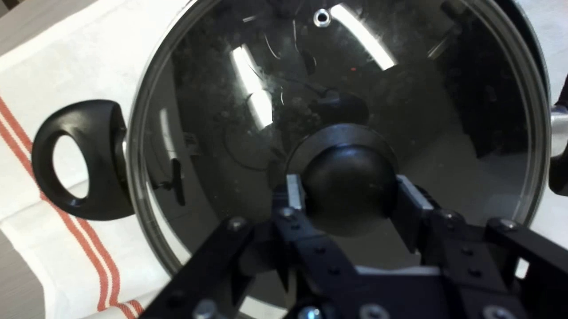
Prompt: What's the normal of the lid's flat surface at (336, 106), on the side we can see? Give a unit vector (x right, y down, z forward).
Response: x=-0.01, y=0.25, z=-0.97

